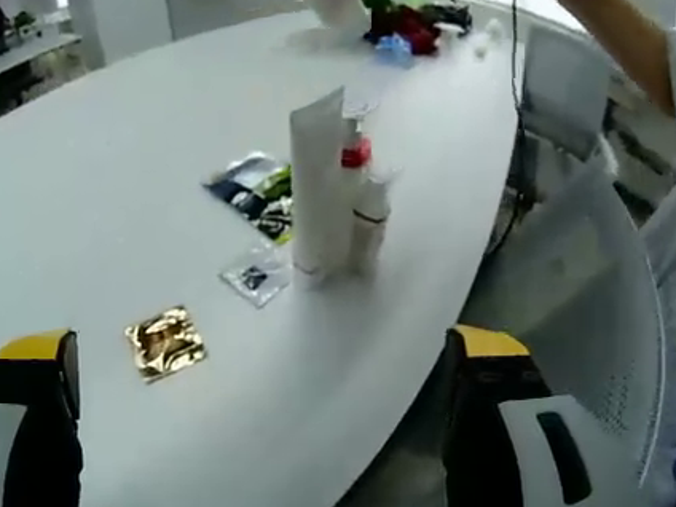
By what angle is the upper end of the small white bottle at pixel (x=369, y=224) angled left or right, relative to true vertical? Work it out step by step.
Ends: upper (x=375, y=175); lower (x=360, y=273)
Axis, lower to upper (right, down, forward): (0.06, -0.68, -0.73)
Up: (0.10, -0.65, -0.76)
Result: 2° left

